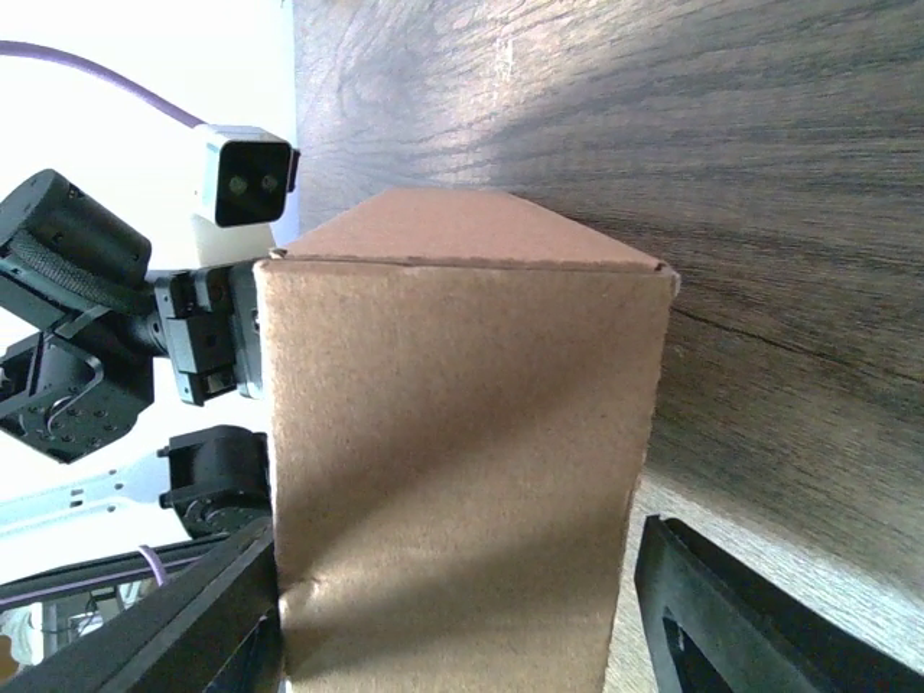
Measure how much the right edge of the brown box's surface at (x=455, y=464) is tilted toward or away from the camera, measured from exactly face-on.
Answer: away by 1°
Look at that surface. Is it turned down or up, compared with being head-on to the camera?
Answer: down
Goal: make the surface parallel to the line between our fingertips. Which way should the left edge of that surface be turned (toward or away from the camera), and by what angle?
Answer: turn it away from the camera by 2°
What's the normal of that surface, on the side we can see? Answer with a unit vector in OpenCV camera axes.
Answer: [0.02, 0.32, -0.95]
